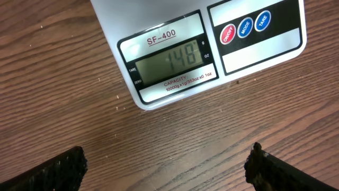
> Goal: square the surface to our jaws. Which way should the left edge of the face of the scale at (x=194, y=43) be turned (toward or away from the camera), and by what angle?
Turn it away from the camera by 4°
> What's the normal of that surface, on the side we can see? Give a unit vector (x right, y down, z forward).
[0.06, 0.28, -0.96]
